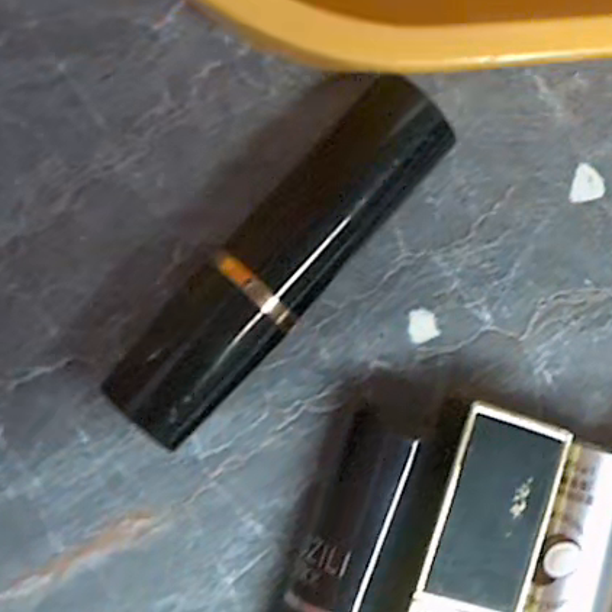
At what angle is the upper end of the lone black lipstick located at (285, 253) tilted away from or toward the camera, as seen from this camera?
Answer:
away by 7 deg
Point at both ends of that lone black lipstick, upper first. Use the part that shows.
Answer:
(426, 94) and (134, 425)
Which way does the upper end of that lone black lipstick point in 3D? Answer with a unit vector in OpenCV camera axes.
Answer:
(0.66, -0.74, 0.10)
